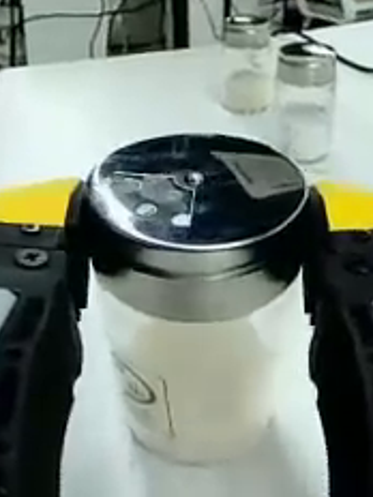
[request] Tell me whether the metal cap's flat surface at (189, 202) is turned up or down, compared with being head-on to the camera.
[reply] Up
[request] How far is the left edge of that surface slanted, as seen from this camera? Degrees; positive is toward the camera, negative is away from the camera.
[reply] -4
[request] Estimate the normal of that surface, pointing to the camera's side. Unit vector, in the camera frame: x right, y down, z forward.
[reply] [-0.05, -0.73, -0.69]
